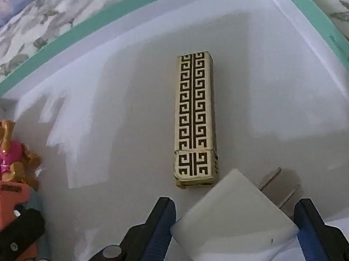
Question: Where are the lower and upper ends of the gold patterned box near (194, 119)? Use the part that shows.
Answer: (196, 187) and (194, 51)

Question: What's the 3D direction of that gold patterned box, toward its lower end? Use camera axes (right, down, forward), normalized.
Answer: (-0.01, 0.92, -0.40)

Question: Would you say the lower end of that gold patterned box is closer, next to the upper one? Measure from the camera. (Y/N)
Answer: Y

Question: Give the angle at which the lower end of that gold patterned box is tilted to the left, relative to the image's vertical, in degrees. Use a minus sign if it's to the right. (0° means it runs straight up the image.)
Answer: -1

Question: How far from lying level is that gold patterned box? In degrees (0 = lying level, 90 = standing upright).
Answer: 0°

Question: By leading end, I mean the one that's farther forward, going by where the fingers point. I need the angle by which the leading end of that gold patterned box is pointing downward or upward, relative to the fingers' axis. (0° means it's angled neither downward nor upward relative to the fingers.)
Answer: up by 53°

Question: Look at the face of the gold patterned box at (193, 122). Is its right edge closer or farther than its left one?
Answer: closer

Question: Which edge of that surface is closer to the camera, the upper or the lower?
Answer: lower

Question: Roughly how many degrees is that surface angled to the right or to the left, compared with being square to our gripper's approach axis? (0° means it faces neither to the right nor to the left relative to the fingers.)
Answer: left by 8°

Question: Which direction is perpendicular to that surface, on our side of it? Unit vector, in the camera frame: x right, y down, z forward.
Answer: (-0.30, -0.39, -0.87)

